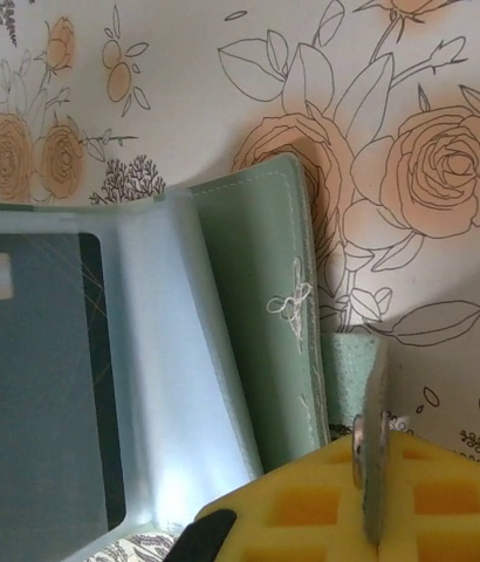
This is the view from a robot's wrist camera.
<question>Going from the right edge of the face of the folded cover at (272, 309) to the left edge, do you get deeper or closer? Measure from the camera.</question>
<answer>Deeper.</answer>
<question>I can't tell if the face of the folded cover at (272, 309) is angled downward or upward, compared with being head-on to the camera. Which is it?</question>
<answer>Downward.</answer>
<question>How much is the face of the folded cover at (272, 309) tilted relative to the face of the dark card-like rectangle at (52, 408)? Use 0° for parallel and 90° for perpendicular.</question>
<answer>86 degrees.</answer>
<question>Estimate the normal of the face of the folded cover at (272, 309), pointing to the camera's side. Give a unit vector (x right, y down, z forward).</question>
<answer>[-0.72, 0.09, -0.68]</answer>
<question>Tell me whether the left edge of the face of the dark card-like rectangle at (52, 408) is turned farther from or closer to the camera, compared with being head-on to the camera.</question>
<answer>Closer to the camera.</answer>
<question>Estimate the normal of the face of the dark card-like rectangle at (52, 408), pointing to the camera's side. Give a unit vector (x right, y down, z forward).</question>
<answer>[0.64, 0.04, -0.77]</answer>
